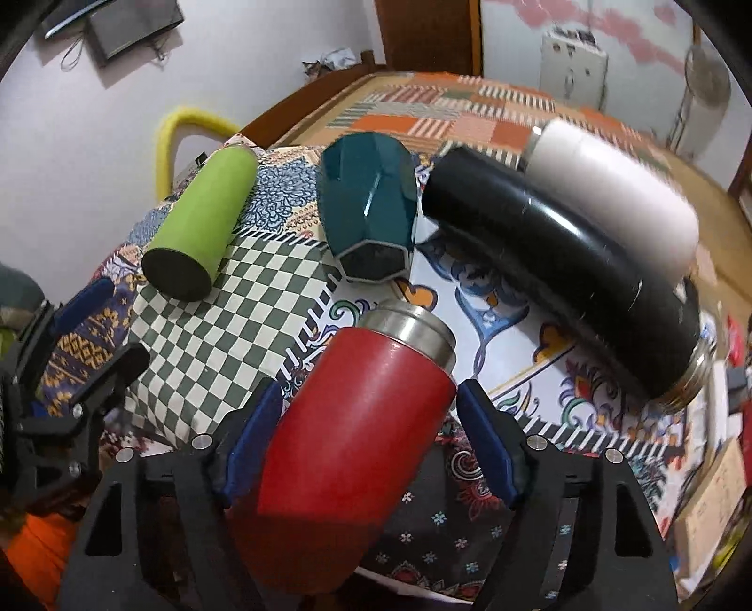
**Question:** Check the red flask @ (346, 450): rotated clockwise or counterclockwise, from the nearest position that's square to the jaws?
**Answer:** Clockwise.

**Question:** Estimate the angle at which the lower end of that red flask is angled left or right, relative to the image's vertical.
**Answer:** Left by 30°.

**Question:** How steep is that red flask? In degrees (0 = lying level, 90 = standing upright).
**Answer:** 2°.

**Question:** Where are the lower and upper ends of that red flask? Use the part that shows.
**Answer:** (263, 583) and (421, 307)

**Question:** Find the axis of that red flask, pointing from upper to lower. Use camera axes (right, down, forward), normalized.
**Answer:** [-0.46, 0.80, -0.39]

